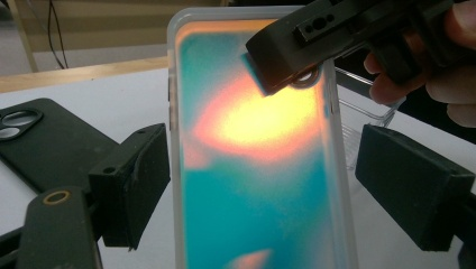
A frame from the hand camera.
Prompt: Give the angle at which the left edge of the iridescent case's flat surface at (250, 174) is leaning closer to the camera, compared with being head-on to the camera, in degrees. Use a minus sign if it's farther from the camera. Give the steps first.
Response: Normal (right, down, forward): [0.03, -0.22, -0.98]
Result: 5

